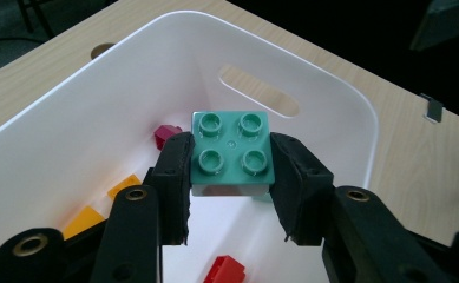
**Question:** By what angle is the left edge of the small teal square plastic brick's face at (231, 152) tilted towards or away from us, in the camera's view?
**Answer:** 0 deg

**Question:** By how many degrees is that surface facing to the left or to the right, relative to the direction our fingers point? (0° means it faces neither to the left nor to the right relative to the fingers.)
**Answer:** 6 deg left

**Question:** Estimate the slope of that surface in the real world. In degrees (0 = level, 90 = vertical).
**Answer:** 13 deg

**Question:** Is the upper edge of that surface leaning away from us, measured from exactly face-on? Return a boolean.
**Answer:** true

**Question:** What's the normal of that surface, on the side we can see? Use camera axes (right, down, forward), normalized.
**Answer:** x=-0.01, y=-0.41, z=-0.91

